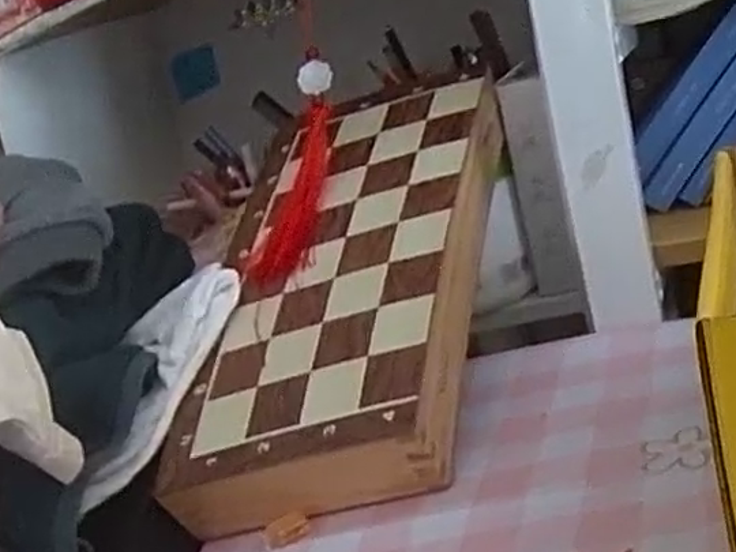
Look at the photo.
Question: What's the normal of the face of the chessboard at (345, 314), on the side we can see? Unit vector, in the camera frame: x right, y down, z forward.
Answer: (-0.40, -0.69, -0.60)

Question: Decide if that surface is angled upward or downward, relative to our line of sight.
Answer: upward

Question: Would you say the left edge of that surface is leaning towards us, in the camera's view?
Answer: no

